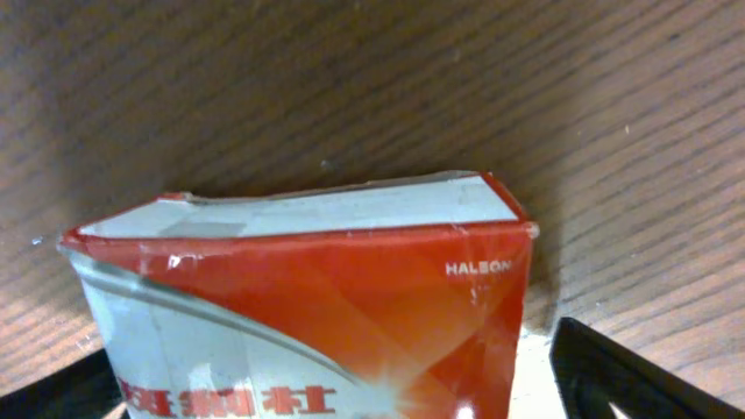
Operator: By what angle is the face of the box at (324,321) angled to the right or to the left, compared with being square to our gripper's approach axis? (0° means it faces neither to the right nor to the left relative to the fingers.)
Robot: 0 deg
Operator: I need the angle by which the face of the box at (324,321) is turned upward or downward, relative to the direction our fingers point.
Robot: Upward by 8 deg
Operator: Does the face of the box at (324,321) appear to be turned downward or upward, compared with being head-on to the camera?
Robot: Downward
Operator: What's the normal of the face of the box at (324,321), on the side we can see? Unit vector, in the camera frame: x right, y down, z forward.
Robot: (0.01, 0.29, -0.96)
